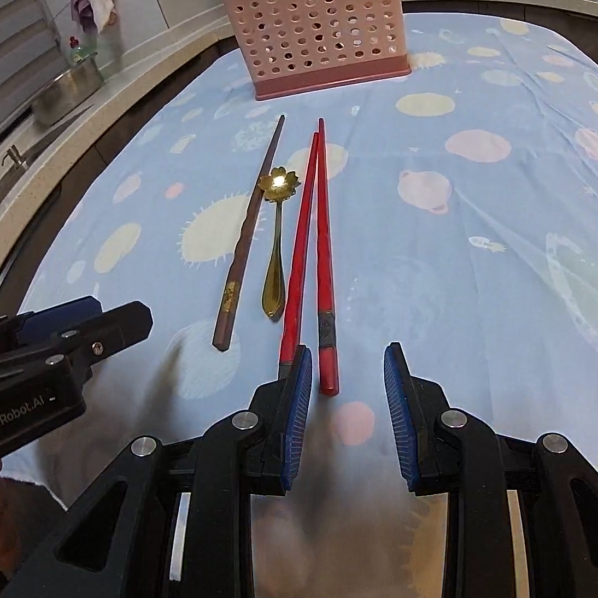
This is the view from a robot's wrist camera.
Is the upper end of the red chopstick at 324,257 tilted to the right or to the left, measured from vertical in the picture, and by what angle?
2° left
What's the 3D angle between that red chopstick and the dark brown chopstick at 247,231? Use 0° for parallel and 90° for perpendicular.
4°
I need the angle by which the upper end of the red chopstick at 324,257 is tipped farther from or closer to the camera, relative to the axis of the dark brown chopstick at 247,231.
1° farther
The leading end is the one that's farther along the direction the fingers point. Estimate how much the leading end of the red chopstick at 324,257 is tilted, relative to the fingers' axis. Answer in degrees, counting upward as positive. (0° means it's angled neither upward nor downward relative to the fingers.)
37
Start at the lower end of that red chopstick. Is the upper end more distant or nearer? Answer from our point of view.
More distant
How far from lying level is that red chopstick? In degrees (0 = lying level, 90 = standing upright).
0°
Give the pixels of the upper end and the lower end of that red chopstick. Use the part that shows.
321,118 and 329,395
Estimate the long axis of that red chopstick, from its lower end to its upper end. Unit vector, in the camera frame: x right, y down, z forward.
[0.02, -0.83, 0.55]
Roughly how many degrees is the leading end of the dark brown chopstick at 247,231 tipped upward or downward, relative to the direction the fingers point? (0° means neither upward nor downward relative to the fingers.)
37° up
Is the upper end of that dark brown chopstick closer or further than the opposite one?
Further
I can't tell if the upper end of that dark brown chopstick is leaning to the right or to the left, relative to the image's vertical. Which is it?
Right
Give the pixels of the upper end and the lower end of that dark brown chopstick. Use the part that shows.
283,115 and 219,350
